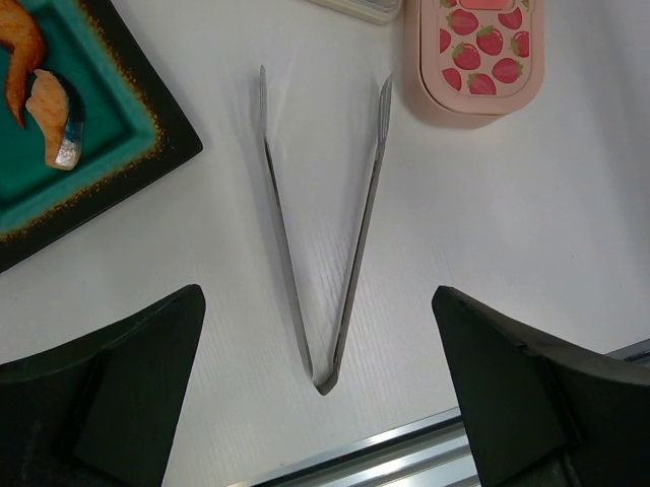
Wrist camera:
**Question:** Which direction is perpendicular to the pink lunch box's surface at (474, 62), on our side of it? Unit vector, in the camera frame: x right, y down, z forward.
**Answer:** [0.06, -0.01, -1.00]

